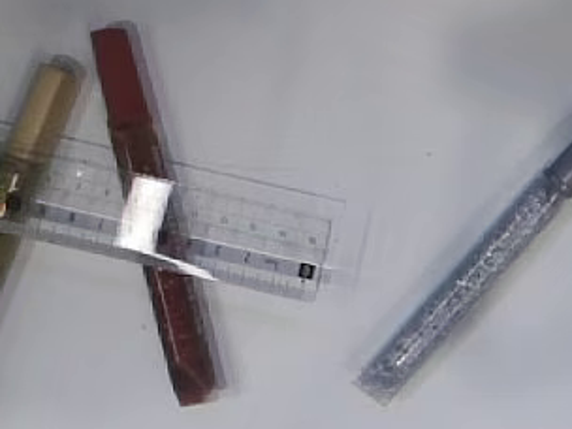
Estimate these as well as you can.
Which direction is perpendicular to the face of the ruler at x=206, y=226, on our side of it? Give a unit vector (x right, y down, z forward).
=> [-0.32, -0.03, -0.95]
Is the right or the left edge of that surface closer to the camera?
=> the right edge
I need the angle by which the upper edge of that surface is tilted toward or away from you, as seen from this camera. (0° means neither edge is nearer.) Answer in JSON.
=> {"direction": "away", "degrees": 1}
